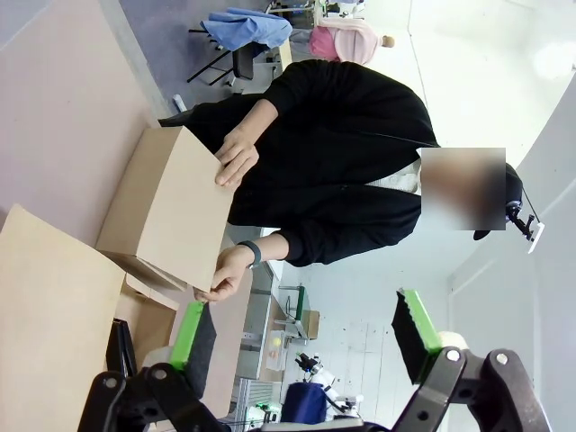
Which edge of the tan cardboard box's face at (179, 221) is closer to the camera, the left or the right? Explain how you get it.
Normal (right, down, forward): [0.98, 0.06, -0.20]
Result: Left.
